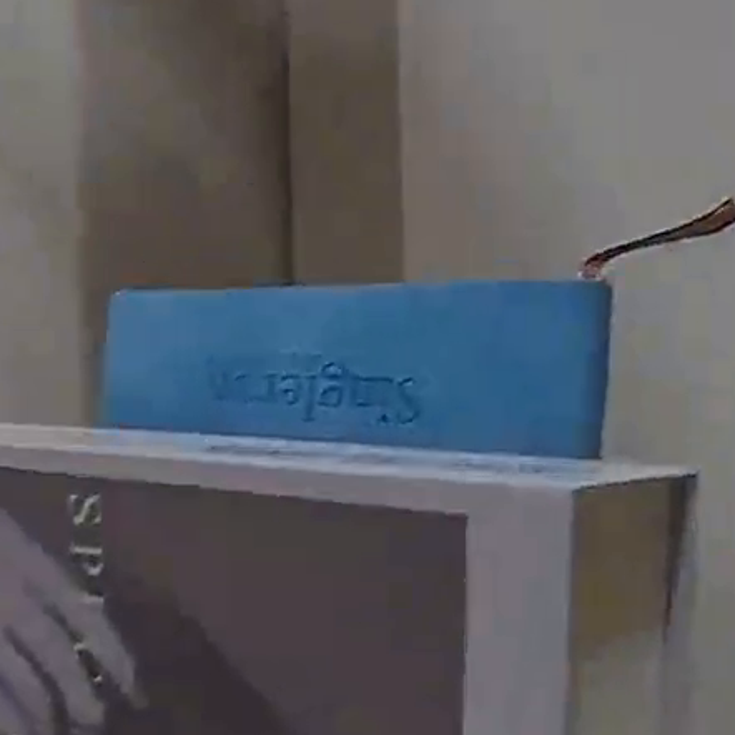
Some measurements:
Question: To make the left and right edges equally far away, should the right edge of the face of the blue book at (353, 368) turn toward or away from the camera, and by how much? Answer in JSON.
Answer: {"turn": "away", "degrees": 35}

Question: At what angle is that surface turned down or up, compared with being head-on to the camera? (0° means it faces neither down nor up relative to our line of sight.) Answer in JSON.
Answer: {"direction": "up", "degrees": 8}

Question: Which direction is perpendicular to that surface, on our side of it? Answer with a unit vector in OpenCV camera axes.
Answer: x=-0.57, y=-0.12, z=-0.82

